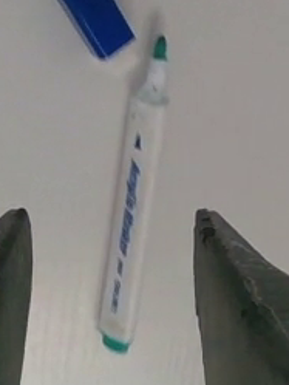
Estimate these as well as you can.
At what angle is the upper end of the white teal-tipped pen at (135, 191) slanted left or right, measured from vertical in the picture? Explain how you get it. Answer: Ends: upper (159, 35); lower (110, 350)
Result: 9 deg right
